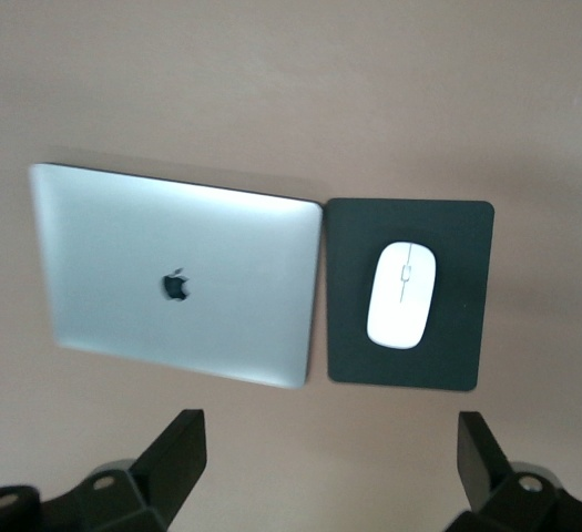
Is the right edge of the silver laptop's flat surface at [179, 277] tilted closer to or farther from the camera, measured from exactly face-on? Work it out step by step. Normal (right, down, forward): (-0.26, 0.31, -0.91)
Result: Closer
